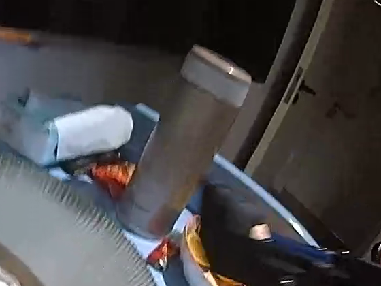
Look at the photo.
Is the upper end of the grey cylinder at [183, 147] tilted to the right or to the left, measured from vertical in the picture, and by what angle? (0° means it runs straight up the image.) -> To the right by 29°.
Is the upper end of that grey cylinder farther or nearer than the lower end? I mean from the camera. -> Nearer.
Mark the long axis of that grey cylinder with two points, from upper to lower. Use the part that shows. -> [228, 60] and [133, 232]
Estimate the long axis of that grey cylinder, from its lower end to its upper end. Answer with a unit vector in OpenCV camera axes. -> (0.49, -0.83, -0.27)
